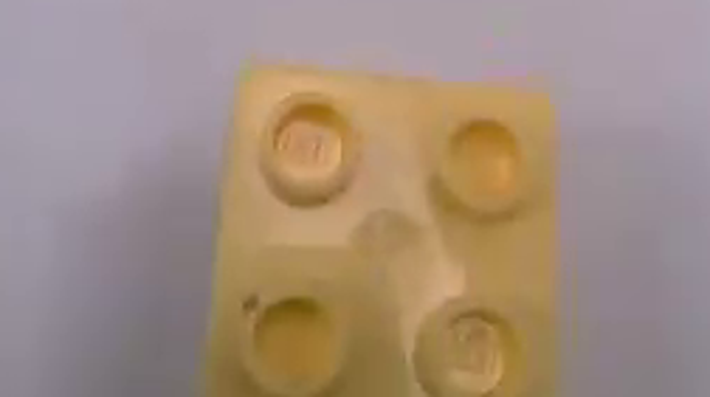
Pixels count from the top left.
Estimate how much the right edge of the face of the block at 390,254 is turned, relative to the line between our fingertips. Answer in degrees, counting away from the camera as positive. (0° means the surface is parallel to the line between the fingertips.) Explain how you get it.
Normal (right, down, forward): (0.20, -0.11, -0.97)
Line between the fingertips: (1.00, -0.01, -0.01)
Result: 12
